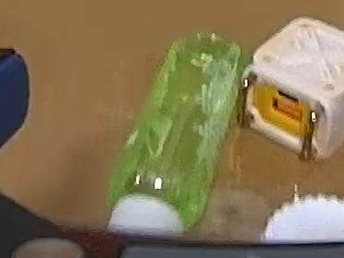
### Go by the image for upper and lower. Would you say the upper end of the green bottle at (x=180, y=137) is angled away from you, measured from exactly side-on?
yes

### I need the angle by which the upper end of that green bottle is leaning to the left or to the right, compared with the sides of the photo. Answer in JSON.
{"direction": "right", "degrees": 17}

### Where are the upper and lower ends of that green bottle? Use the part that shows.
(x=211, y=32) and (x=149, y=241)

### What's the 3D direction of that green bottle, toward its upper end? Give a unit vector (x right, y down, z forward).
(0.26, -0.82, 0.51)

